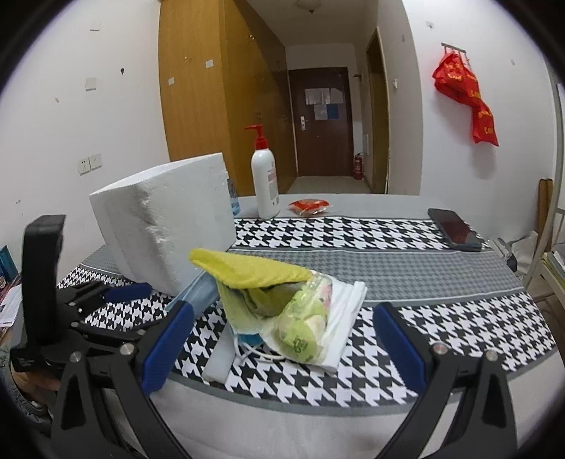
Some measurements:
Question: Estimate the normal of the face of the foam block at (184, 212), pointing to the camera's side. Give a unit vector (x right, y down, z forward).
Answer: x=0.94, y=0.06, z=-0.33

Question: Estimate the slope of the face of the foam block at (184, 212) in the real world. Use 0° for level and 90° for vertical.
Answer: 90°

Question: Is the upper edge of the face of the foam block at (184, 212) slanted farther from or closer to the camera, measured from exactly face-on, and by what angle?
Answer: 1° closer to the camera

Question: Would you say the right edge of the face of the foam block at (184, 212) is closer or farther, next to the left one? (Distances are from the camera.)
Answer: Farther

